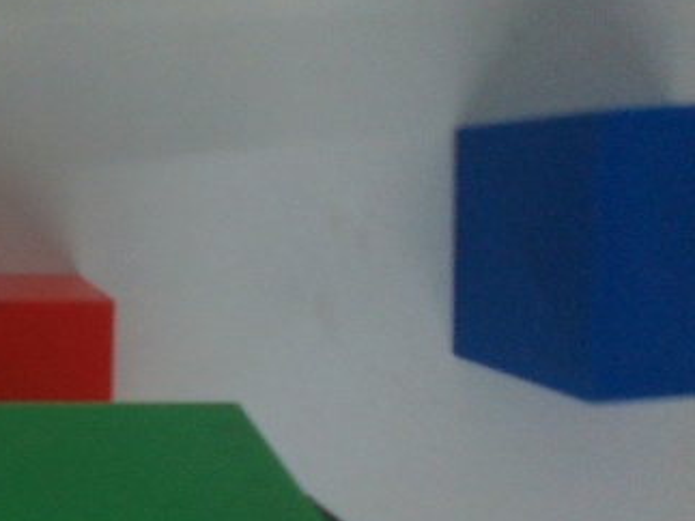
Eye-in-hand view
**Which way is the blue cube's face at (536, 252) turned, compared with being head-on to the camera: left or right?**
Left.

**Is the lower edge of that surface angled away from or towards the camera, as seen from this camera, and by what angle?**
Away from the camera by 1 deg.

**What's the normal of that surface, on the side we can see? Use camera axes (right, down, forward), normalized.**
(-0.91, 0.02, -0.41)

